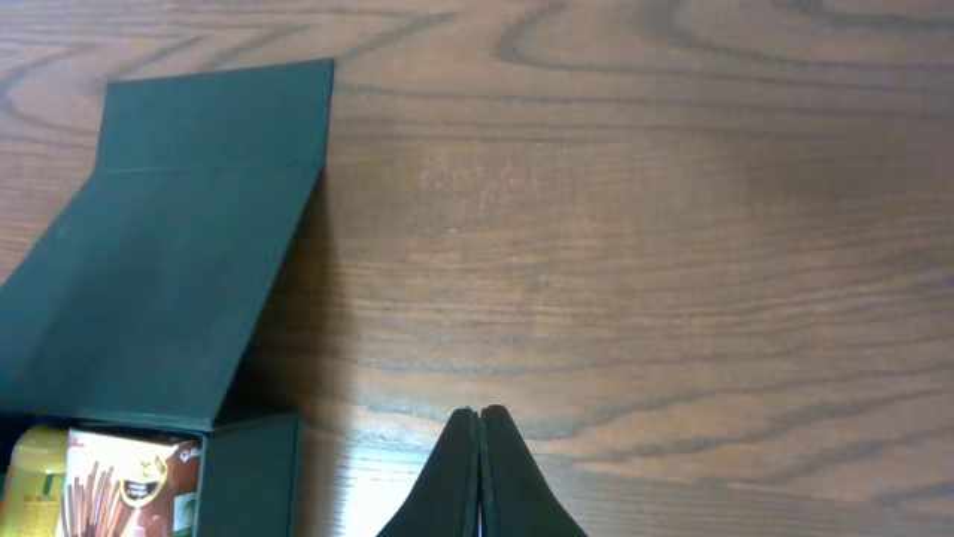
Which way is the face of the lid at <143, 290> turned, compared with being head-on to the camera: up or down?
Up
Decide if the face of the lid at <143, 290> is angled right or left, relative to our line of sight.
Left
